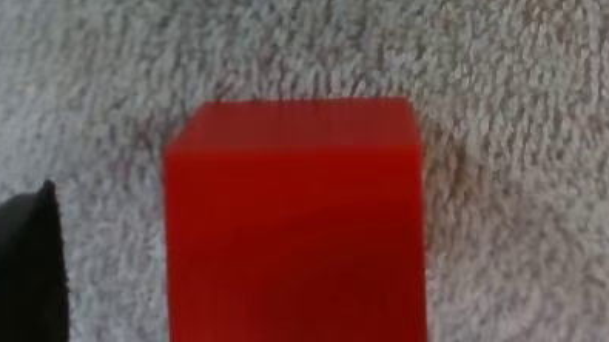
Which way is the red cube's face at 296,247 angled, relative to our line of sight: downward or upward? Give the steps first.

Normal (right, down, forward): (-0.04, 0.26, -0.97)
Result: downward

